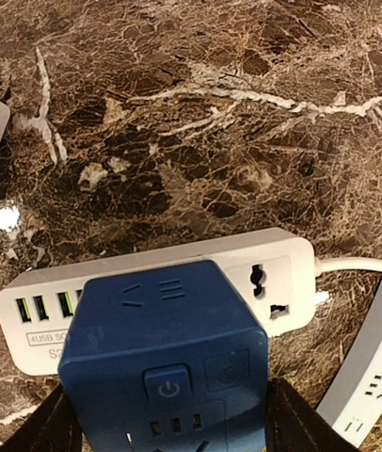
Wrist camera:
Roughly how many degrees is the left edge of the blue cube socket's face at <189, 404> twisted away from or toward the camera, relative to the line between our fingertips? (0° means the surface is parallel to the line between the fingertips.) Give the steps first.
Normal (right, down, forward): (0.15, 0.20, -0.97)
Line between the fingertips: (1.00, -0.02, 0.05)
Result: Toward by 5 deg.
